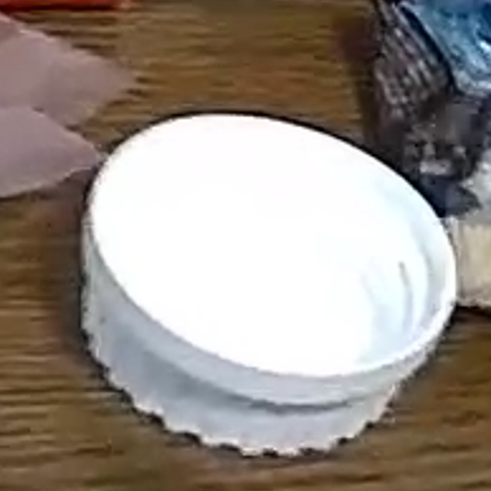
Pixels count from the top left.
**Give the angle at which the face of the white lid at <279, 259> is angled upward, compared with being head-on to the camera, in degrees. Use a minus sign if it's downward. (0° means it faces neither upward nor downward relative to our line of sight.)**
45

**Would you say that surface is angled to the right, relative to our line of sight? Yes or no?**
Yes

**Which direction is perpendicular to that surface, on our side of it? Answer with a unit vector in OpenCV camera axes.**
(0.27, -0.68, -0.68)

